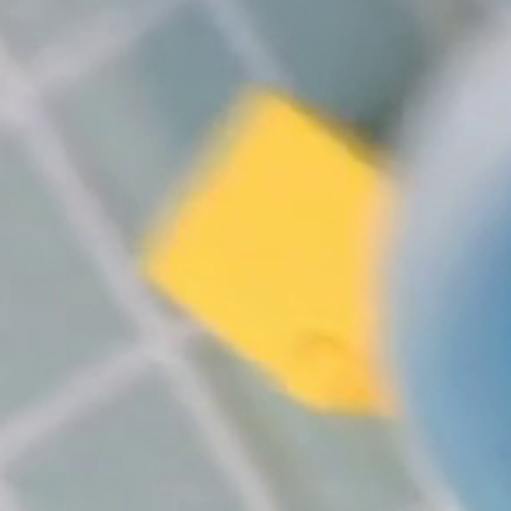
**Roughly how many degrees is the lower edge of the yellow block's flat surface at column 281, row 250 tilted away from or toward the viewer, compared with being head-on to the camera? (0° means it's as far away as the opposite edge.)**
Toward the viewer by 2 deg.

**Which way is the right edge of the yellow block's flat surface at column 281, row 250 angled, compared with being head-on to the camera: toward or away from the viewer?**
Toward the viewer.

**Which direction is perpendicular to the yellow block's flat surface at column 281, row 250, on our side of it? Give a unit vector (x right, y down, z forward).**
x=-0.27, y=-0.03, z=-0.96

